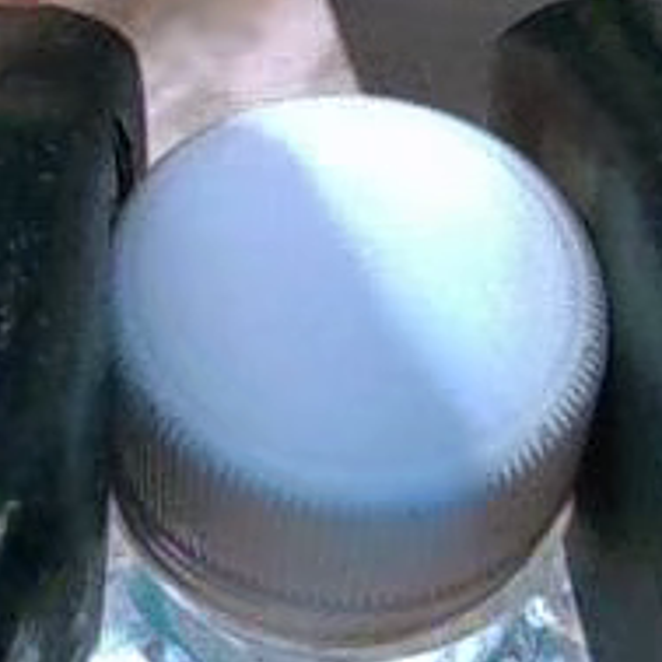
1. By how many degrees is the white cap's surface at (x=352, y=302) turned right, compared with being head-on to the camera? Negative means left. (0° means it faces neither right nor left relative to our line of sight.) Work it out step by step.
Normal (right, down, forward): x=-0.04, y=-0.50, z=-0.87
Result: -2
